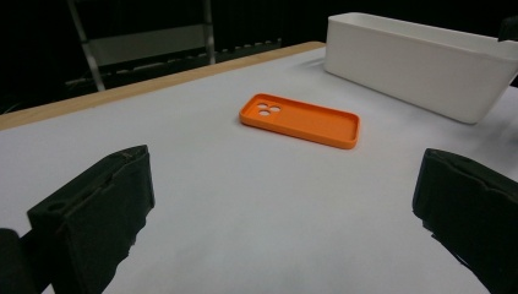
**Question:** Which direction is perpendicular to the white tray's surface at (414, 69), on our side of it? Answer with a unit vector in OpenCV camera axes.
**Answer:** [-0.75, 0.43, -0.50]

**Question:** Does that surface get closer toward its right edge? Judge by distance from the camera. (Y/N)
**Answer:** Y

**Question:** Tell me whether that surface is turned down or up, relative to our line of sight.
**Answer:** down

